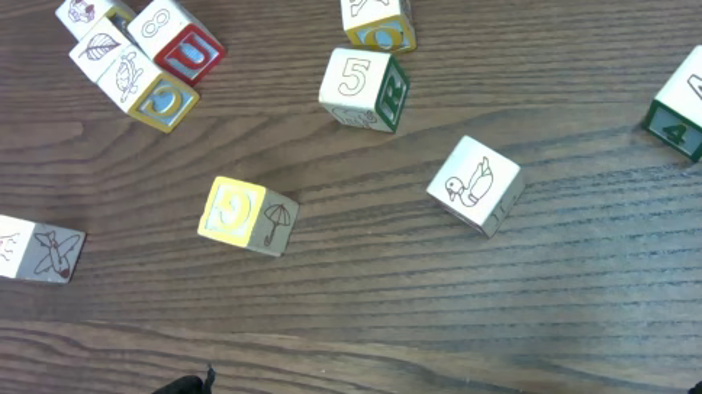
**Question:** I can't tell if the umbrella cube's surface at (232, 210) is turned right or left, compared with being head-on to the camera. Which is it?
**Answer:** Left.

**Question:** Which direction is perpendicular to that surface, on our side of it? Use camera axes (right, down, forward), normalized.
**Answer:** x=-0.42, y=-0.26, z=-0.87

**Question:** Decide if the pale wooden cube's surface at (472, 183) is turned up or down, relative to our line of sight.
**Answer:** Up.

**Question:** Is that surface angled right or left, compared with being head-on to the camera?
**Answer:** Left.

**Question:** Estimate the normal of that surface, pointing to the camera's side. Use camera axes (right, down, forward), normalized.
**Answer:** x=-0.41, y=-0.26, z=-0.87

